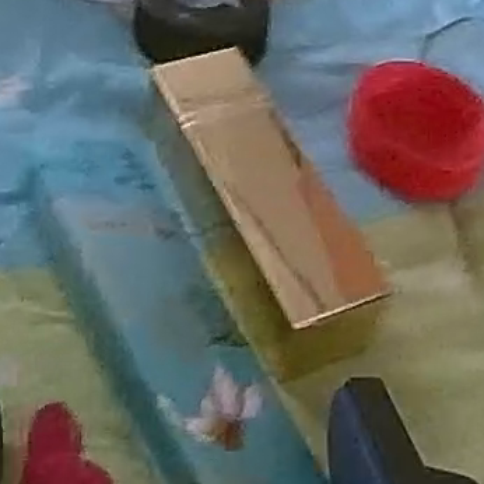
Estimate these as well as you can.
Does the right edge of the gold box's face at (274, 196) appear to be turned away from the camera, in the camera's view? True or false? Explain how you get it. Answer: Normal (right, down, forward): (0.11, -0.57, -0.82)
Result: True.
